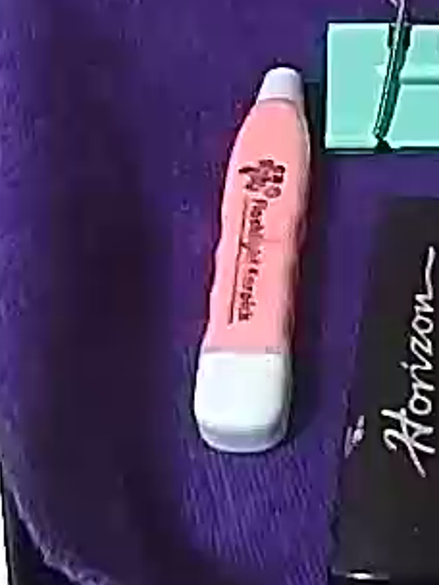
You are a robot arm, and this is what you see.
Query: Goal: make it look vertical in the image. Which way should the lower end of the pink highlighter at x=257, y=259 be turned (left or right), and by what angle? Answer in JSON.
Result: {"turn": "right", "degrees": 7}
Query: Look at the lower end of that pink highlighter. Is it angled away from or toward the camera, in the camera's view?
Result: toward
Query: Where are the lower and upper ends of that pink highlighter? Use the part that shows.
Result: x=235, y=452 and x=285, y=67
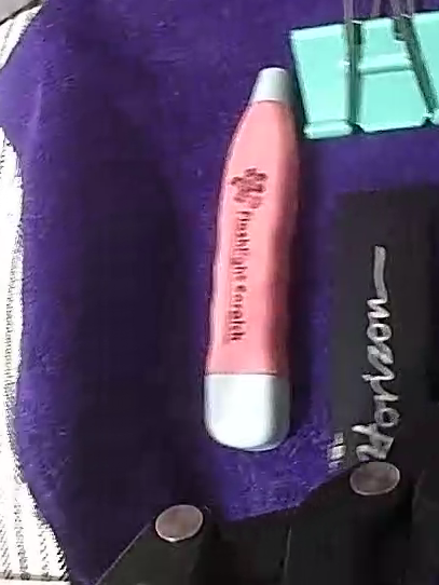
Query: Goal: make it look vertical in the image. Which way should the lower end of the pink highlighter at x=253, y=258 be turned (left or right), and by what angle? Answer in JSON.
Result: {"turn": "right", "degrees": 5}
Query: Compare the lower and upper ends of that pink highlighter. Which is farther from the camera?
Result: the upper end
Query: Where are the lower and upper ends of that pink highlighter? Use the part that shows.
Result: x=246, y=450 and x=279, y=67
